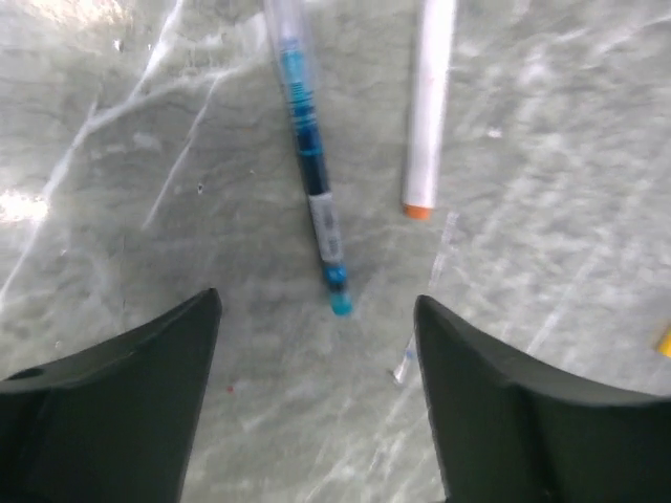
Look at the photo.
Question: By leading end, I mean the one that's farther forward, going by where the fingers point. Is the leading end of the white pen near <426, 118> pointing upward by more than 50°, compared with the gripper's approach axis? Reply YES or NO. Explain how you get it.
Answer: Ends: upper <436, 0>; lower <418, 219>
Axis, lower to upper (right, down, forward): [0.01, -0.94, -0.35]
Fingers: [0.01, -0.77, 0.64]
Result: YES

